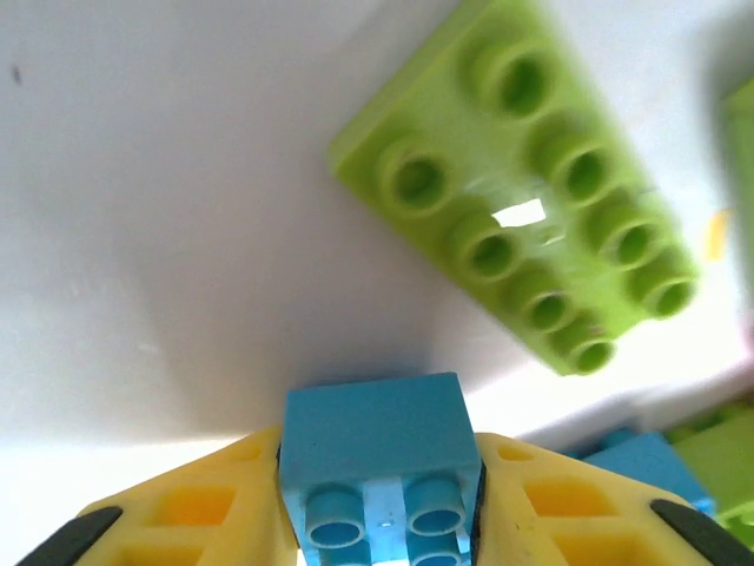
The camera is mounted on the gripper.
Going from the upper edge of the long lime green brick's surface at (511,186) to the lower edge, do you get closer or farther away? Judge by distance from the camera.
farther away
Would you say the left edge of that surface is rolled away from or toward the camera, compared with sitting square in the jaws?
toward
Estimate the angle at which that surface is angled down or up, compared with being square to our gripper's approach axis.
7° down
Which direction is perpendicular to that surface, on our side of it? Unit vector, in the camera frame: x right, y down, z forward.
[0.18, 0.53, -0.83]
